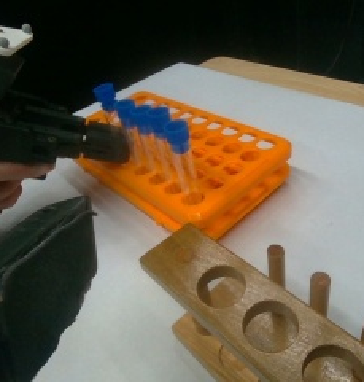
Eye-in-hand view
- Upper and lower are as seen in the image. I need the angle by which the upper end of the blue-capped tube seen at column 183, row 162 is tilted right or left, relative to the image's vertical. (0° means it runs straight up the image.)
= 13° left
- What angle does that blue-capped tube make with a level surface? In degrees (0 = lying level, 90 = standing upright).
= 85°
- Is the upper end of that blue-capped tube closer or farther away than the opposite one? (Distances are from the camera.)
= closer
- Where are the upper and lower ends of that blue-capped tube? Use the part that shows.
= column 173, row 120 and column 193, row 204
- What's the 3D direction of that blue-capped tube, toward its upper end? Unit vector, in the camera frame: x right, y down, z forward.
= (-0.18, -0.71, -0.68)
